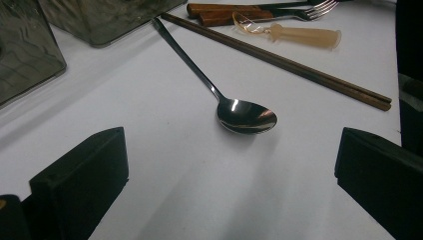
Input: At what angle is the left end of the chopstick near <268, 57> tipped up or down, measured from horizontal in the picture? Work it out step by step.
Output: Ends: left <161, 14>; right <390, 106>
Result: Up by 22 deg.
